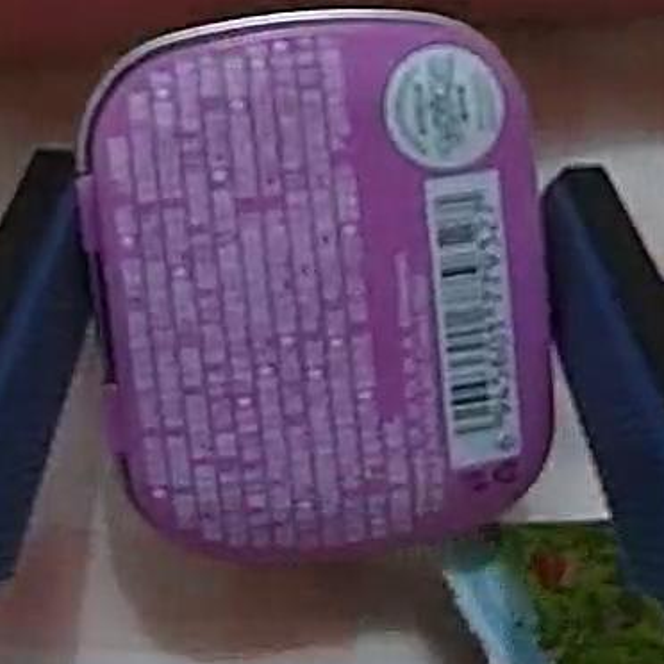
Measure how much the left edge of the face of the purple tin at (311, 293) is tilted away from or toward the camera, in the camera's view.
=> Toward by 7°
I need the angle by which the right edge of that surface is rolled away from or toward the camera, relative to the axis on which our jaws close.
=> Away by 6°
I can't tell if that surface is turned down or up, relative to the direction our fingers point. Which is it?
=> Up
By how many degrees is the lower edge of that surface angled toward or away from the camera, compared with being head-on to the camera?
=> Away by 7°
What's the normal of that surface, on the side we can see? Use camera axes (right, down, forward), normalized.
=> [0.13, 0.16, -0.98]
